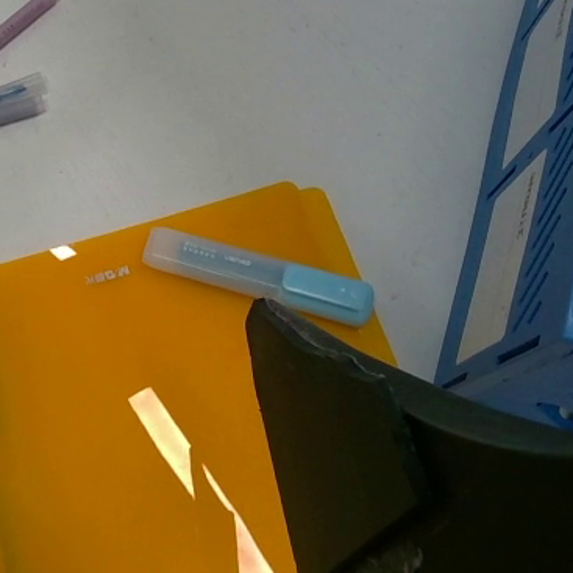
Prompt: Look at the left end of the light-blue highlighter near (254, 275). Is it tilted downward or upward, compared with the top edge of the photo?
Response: up

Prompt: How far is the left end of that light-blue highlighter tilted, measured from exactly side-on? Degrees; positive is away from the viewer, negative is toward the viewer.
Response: 3

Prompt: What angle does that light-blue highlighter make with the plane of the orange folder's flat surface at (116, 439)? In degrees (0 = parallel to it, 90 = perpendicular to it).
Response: 4 degrees

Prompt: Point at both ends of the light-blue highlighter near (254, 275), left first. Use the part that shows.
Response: (145, 243) and (373, 309)

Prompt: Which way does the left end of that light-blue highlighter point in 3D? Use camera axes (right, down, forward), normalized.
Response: (-0.96, -0.28, 0.00)

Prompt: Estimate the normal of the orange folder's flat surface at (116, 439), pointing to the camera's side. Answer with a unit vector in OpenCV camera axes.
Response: (0.16, -0.34, -0.93)

